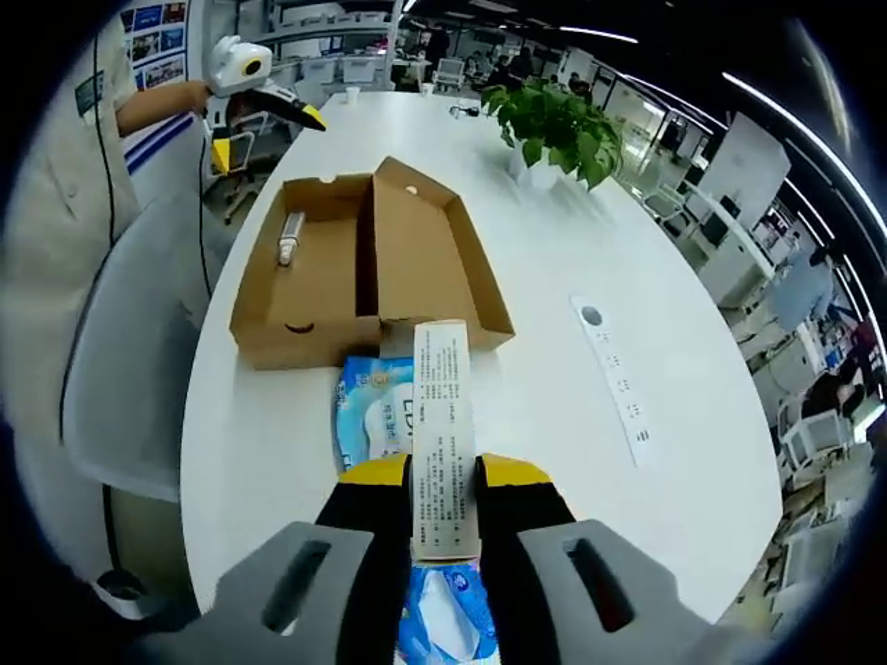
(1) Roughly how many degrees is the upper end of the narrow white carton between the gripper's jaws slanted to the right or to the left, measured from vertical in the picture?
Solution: 1 degree left
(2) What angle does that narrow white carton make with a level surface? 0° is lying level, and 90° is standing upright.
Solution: 3 degrees
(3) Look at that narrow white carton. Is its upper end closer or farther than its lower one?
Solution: Farther
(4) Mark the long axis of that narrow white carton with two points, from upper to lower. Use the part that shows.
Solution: column 440, row 322 and column 445, row 561
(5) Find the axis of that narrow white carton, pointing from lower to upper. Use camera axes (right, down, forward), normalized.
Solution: (-0.02, -0.80, 0.59)
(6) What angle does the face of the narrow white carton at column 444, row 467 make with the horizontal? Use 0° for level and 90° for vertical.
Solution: 10 degrees
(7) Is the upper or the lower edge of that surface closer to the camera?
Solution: Lower
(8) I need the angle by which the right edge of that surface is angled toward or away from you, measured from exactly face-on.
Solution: 1 degree toward
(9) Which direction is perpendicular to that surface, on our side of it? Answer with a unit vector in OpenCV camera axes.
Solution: (-0.01, -0.60, -0.80)
